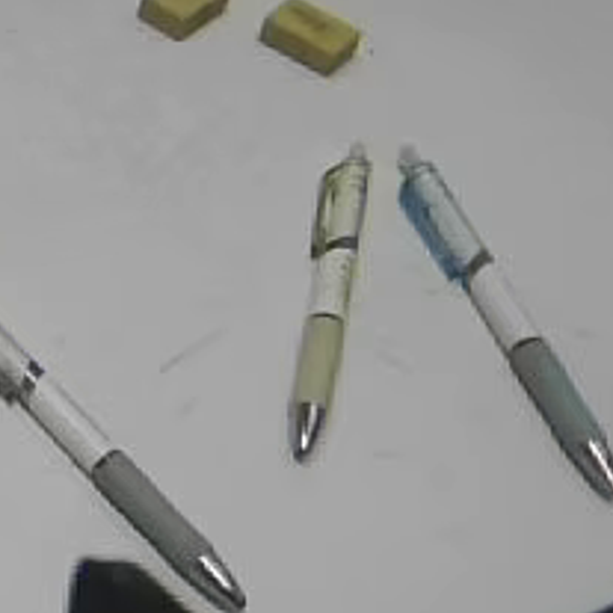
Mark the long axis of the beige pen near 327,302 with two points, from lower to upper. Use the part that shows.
304,461 and 351,142
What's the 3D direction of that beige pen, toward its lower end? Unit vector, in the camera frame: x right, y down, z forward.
[-0.10, 0.67, -0.74]
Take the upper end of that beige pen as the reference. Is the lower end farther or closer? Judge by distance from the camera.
Closer
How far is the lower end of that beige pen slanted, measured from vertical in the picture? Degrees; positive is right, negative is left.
-8
